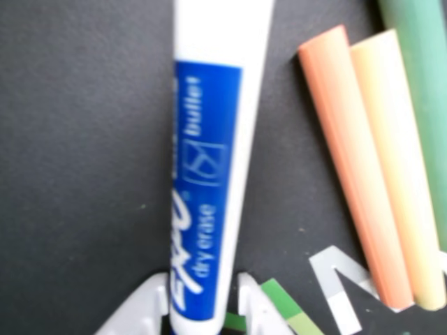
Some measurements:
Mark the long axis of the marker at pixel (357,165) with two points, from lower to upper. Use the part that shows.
(398,308) and (318,35)

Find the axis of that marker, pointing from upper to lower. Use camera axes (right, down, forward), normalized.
(0.43, 0.85, 0.30)

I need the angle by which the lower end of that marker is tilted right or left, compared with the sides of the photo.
16 degrees right

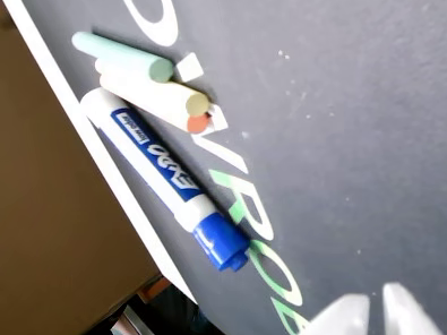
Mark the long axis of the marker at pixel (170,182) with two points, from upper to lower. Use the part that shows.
(92,90) and (241,266)

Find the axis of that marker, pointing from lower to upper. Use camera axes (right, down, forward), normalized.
(-0.61, -0.71, 0.34)

